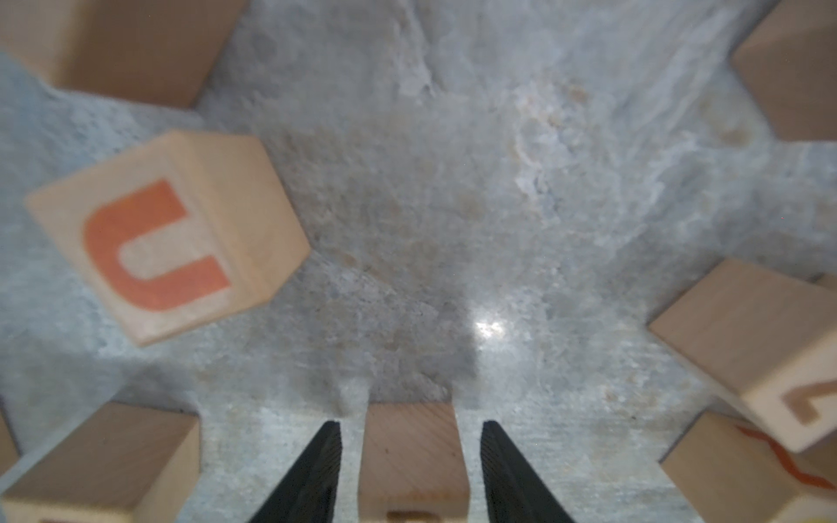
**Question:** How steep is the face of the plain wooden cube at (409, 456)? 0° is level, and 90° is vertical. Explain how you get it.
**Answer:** Normal (right, down, forward): x=0.04, y=-0.92, z=-0.38
Up: x=0.06, y=0.35, z=-0.93
Result: 88°

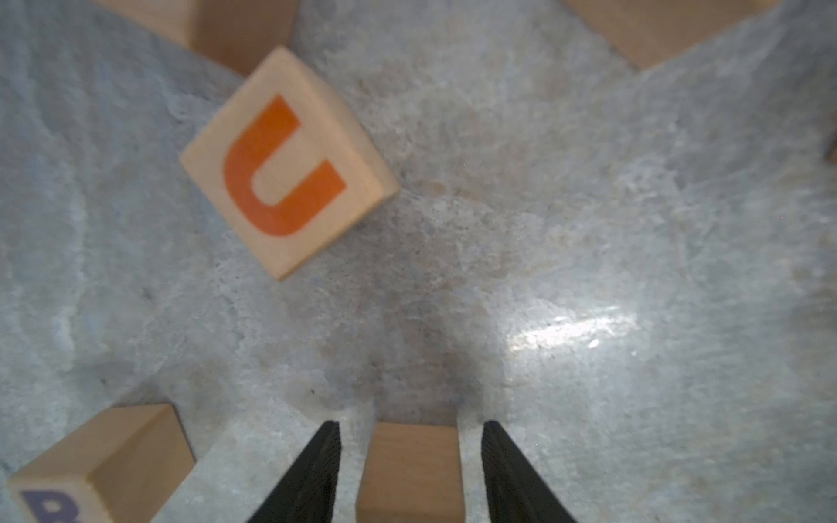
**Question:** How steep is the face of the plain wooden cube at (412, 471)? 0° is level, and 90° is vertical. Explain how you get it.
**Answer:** Normal (right, down, forward): x=-0.01, y=-0.96, z=-0.28
Up: x=-0.06, y=0.27, z=-0.96
Result: 90°

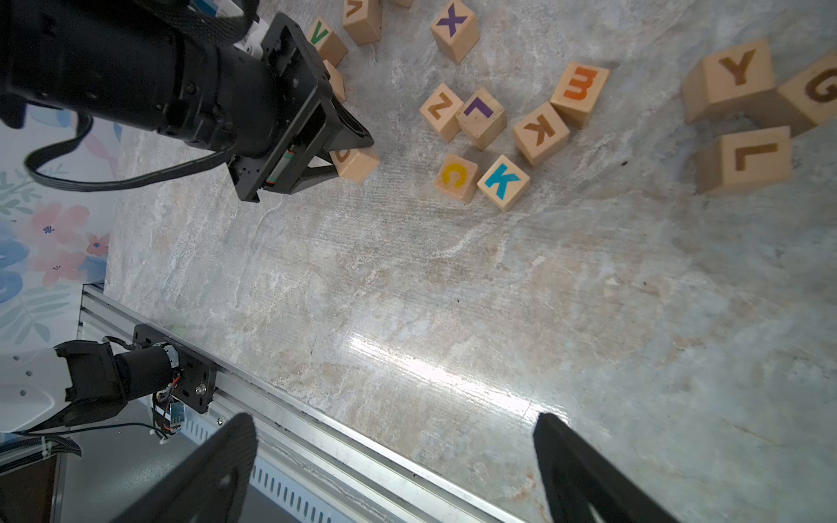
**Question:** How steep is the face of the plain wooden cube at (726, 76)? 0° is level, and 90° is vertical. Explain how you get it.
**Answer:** Normal (right, down, forward): x=-0.36, y=-0.01, z=-0.93
Up: x=-0.35, y=-0.02, z=-0.94
Result: 1°

